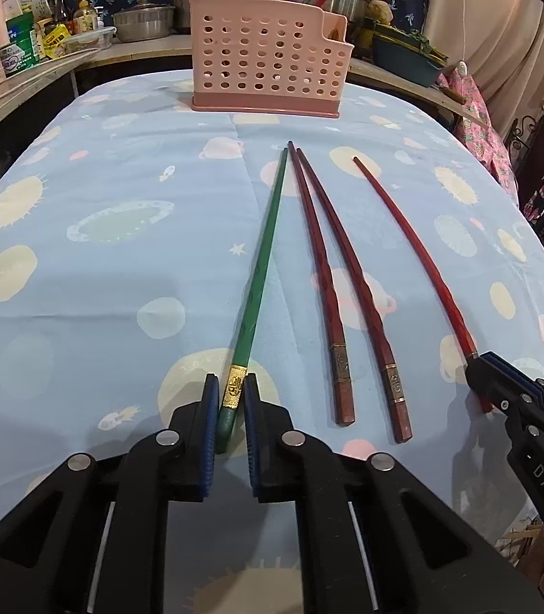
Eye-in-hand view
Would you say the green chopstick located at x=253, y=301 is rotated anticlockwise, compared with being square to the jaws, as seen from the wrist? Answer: nope
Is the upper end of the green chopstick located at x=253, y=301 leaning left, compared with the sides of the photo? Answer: nope
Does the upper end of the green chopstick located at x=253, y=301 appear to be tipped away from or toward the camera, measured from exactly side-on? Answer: away
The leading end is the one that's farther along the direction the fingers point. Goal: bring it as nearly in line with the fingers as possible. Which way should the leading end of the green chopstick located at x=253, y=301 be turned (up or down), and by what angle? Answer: turn it 44° down
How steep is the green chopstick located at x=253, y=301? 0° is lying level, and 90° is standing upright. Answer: 0°
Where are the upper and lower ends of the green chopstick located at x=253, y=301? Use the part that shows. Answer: x=285, y=147 and x=217, y=453
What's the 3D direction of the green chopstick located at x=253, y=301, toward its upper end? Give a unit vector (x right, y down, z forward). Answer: (0.15, -0.84, 0.52)
